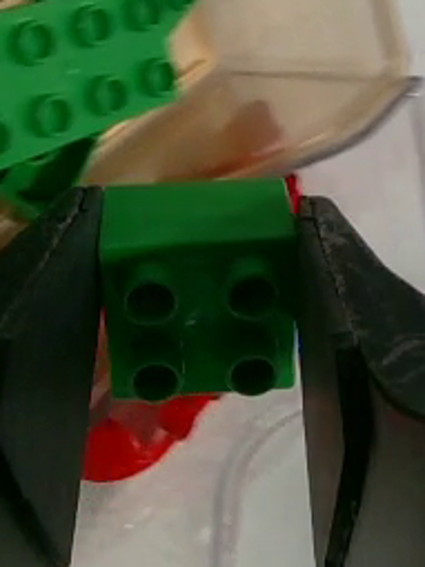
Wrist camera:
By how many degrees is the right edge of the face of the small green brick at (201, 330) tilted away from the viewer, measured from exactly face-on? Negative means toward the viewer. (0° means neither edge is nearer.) -1
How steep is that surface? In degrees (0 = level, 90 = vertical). 50 degrees
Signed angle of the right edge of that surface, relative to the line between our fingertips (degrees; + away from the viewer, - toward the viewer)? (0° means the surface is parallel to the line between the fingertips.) 2
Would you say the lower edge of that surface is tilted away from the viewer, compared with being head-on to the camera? yes
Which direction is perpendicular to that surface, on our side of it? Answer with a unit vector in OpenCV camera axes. x=0.00, y=0.47, z=-0.88
